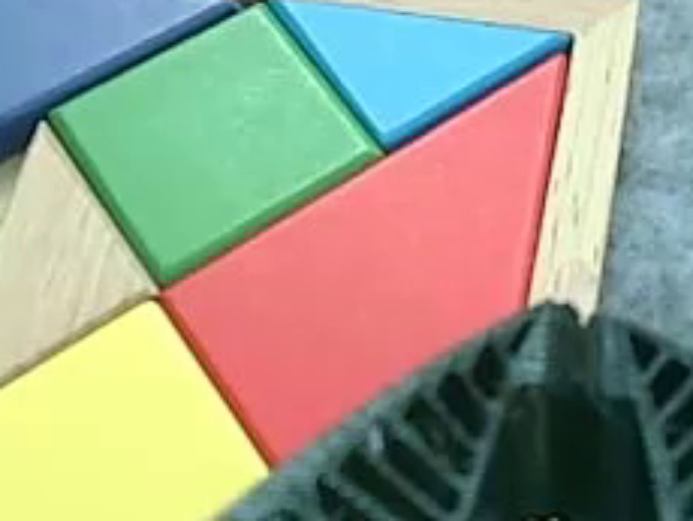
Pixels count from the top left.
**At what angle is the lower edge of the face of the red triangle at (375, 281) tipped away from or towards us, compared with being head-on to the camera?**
Towards us by 26 degrees.

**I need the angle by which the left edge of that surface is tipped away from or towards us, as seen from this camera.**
Away from us by 6 degrees.

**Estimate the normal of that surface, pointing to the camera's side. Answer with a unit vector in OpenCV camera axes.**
(-0.11, -0.45, -0.88)

